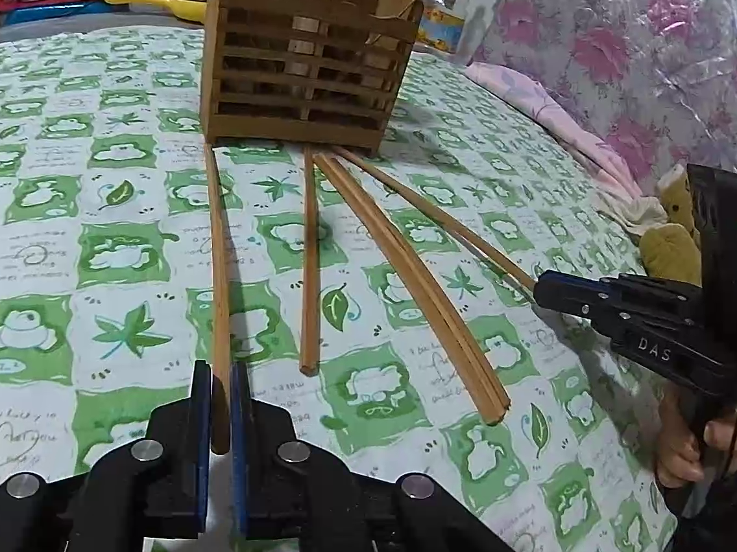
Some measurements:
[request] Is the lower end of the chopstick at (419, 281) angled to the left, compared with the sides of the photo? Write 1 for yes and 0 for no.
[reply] 0
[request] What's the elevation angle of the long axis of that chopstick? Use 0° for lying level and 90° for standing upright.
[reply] 1 degree
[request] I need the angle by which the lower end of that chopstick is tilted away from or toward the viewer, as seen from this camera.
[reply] 28 degrees toward the viewer
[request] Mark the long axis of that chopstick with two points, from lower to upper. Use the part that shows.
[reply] (502, 418) and (320, 153)
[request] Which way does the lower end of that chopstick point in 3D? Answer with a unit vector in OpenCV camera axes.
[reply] (0.48, 0.73, -0.48)
